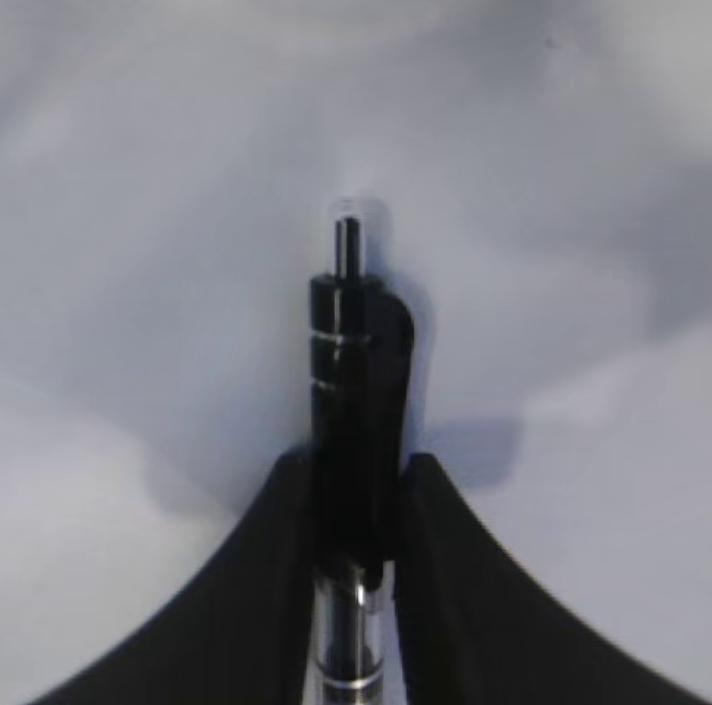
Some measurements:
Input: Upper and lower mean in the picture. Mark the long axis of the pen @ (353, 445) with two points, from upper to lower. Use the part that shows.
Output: (360, 215) and (345, 704)
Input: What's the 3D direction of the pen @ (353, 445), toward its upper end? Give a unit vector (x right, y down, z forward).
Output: (0.03, -0.98, -0.18)
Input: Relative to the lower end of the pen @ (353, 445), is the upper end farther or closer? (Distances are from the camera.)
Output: Closer.
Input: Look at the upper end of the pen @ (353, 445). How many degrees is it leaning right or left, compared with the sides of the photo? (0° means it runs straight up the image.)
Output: Right by 2 degrees.
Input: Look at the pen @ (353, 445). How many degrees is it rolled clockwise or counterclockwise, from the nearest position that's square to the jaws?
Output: Clockwise by 2 degrees.
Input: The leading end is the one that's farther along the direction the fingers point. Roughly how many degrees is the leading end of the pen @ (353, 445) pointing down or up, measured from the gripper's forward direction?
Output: Up by 74 degrees.
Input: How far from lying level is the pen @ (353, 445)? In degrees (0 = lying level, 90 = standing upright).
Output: 5 degrees.
